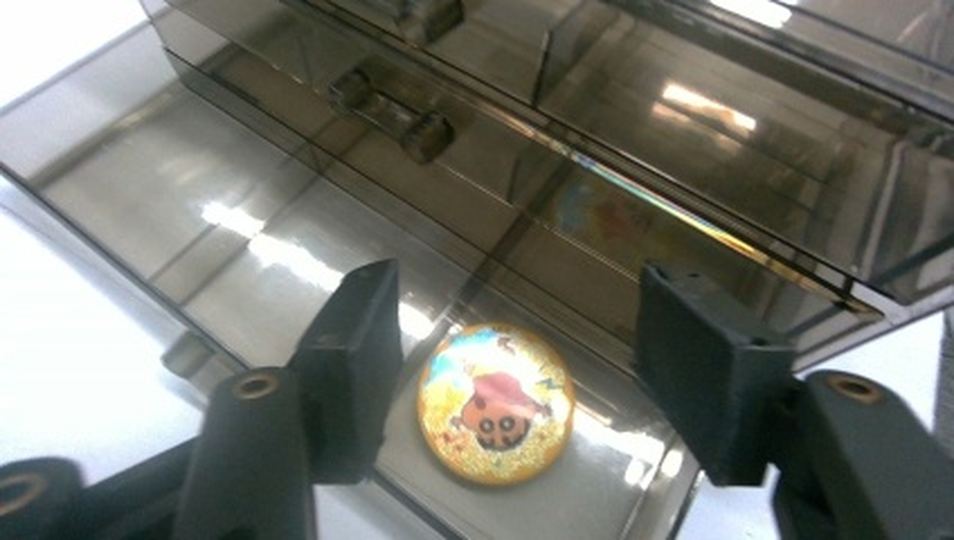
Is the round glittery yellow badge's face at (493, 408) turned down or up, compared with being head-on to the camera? Up.
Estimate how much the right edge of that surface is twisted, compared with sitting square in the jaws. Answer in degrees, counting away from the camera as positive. 3
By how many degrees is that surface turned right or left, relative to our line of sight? 6° right.
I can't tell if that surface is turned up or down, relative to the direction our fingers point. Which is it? Up.
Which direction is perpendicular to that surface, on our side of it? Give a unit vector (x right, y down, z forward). (0.06, -0.46, -0.89)
